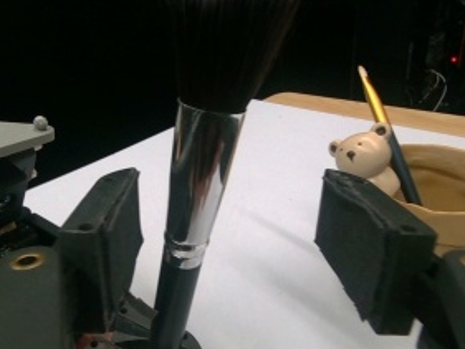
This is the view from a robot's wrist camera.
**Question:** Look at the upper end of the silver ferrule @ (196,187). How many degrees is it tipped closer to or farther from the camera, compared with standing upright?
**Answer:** Closer by 6°.

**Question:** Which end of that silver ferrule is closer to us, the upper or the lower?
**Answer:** Upper.

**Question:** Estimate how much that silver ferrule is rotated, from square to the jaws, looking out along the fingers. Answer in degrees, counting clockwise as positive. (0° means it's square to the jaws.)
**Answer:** 9

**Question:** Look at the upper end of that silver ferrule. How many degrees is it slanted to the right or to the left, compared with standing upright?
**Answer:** Right by 19°.

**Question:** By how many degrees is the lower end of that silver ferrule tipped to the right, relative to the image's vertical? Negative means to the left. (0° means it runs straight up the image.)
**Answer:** -10

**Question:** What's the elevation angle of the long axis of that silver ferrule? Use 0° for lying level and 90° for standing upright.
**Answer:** 70°.

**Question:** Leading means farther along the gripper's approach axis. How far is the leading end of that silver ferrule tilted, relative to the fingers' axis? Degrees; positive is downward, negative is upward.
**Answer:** 75

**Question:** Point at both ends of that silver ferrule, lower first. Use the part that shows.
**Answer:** (182,267) and (209,107)

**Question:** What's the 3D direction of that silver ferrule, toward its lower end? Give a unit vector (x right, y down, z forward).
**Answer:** (-0.20, 0.85, 0.50)

